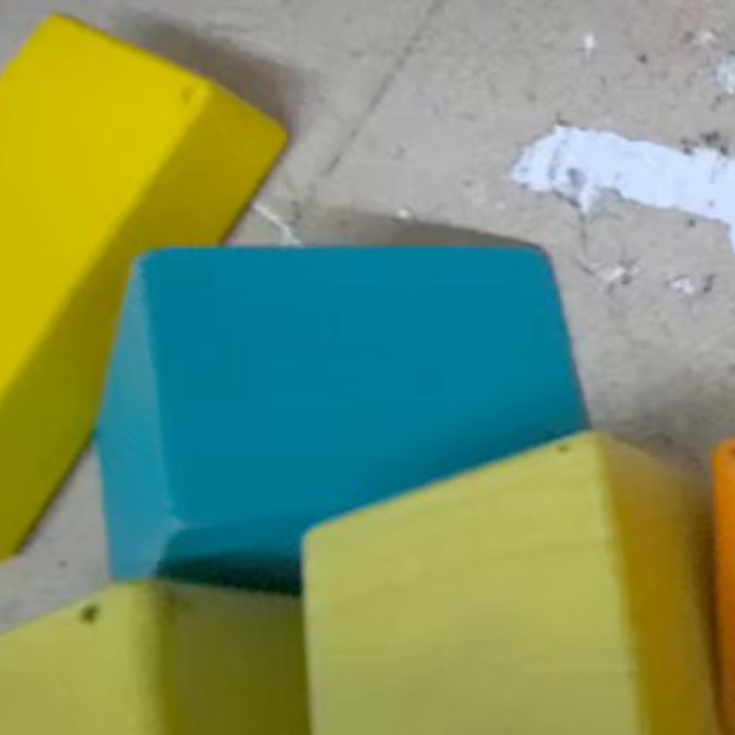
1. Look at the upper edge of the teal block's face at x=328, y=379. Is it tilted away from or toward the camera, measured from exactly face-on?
away
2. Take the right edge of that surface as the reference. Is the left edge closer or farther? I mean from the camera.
closer
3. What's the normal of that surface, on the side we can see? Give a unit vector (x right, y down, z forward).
x=0.16, y=-0.40, z=-0.90
